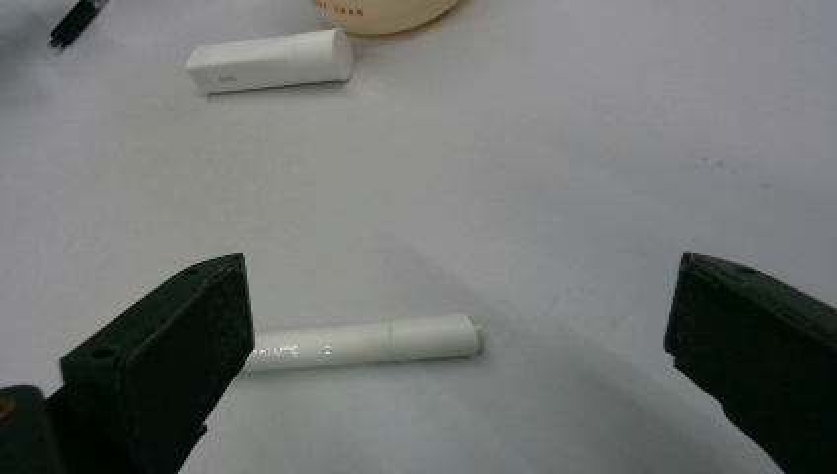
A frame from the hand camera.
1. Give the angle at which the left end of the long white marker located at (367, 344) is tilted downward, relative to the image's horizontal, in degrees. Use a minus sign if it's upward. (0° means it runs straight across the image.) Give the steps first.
Ends: left (245, 353); right (481, 335)
Result: 4
